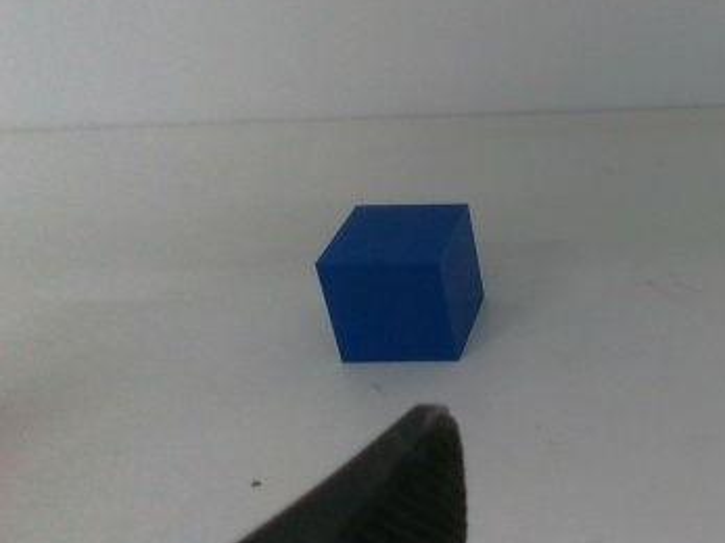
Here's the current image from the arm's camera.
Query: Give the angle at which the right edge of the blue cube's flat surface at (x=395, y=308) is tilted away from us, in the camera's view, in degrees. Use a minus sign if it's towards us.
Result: -18
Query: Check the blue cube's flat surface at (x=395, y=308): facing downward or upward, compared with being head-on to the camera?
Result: Downward
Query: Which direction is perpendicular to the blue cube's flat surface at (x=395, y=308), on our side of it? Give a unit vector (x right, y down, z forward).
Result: (-0.28, 0.56, -0.78)
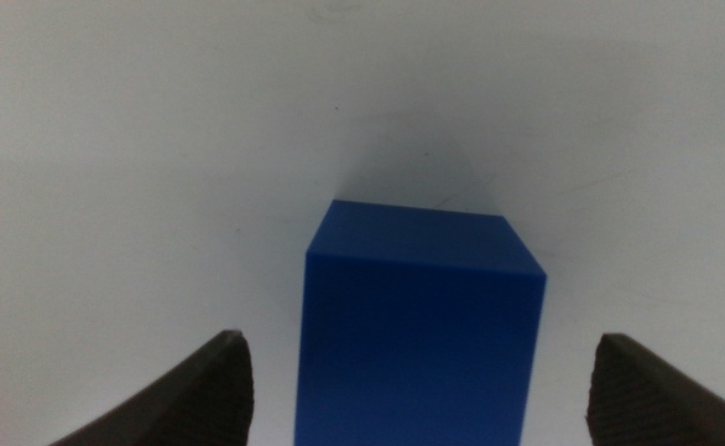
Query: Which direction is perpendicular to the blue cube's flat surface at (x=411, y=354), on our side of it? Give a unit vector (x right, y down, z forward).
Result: (-0.06, 0.26, -0.96)
